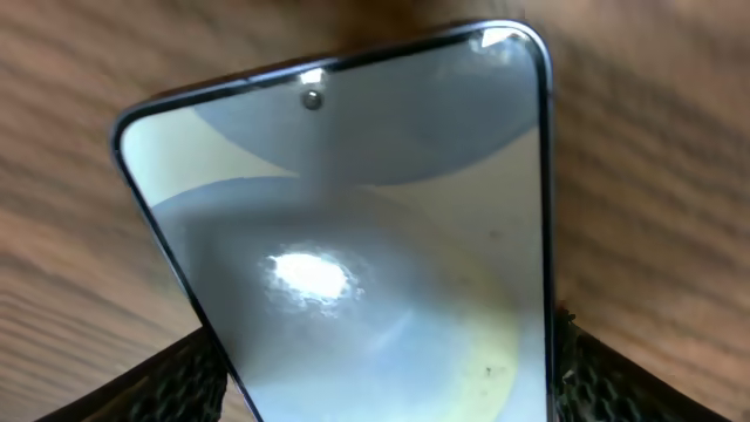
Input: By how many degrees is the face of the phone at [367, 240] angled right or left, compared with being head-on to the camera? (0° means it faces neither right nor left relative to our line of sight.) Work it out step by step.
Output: Normal (right, down, forward): [-0.03, 0.40, -0.91]
Result: 3° left.
